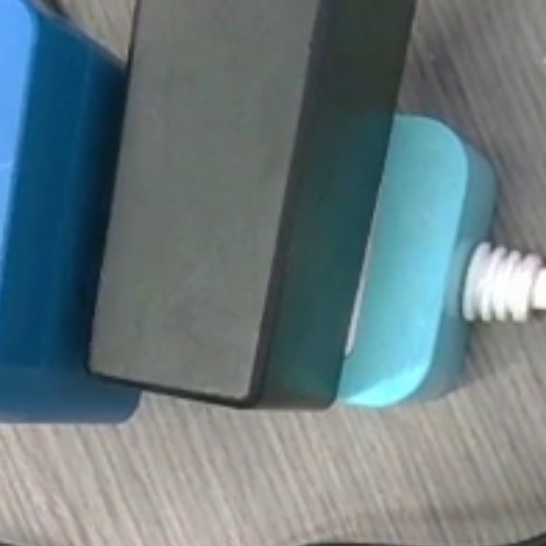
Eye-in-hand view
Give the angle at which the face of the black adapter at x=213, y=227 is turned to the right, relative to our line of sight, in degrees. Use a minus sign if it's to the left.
-19
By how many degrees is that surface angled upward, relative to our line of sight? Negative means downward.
6
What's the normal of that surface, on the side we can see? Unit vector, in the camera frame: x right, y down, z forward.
x=-0.27, y=-0.08, z=-0.96
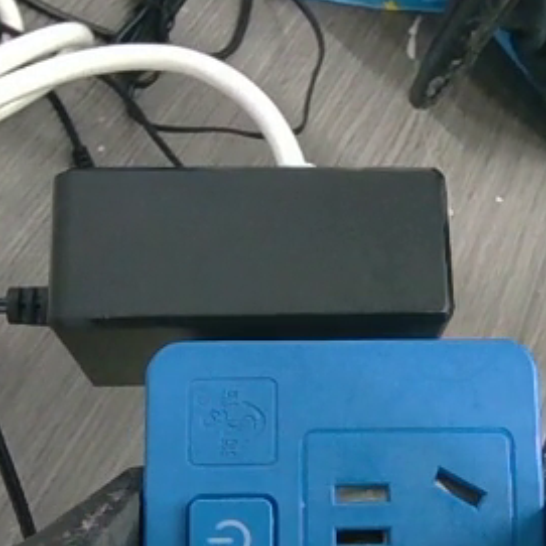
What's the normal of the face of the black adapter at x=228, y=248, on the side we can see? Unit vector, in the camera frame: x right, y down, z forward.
x=0.01, y=-0.35, z=-0.94
